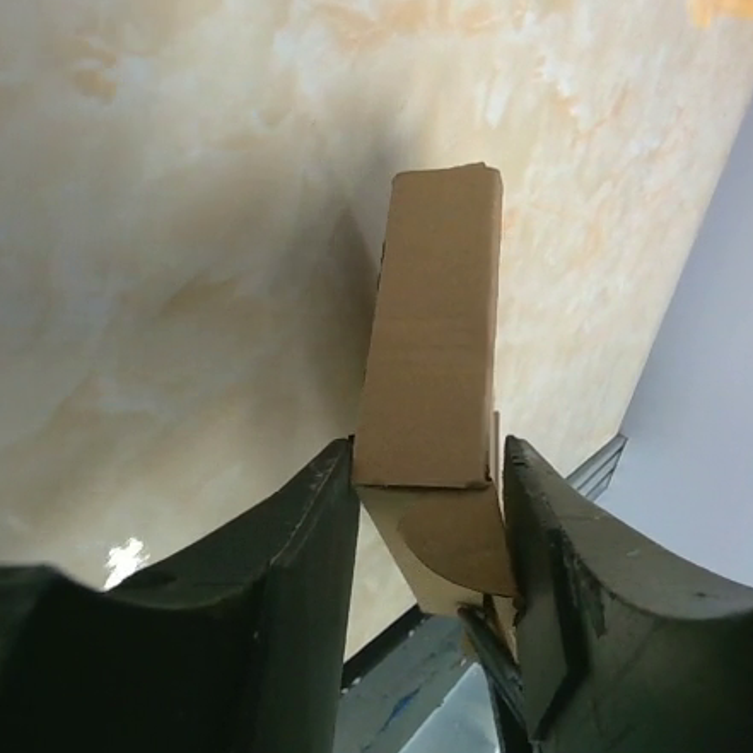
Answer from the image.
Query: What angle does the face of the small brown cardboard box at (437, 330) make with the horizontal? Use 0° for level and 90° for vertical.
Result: 83 degrees.
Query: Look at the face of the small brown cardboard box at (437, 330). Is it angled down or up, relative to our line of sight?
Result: Up.
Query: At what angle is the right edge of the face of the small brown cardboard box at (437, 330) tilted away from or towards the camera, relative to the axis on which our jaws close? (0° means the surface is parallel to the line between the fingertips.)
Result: Towards the camera by 5 degrees.
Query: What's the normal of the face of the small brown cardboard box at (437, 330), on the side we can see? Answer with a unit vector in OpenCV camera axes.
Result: (-0.17, -0.41, -0.90)
